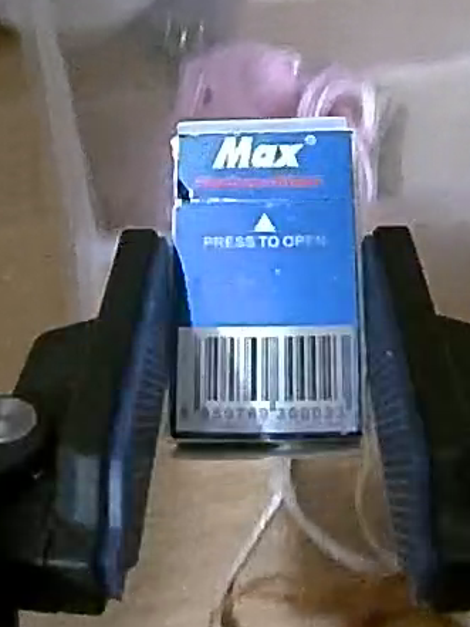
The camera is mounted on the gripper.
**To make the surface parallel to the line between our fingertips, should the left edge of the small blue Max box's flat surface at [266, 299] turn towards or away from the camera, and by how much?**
0°

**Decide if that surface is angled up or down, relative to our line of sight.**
up

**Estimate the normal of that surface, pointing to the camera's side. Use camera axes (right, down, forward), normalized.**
x=-0.02, y=-0.24, z=-0.97

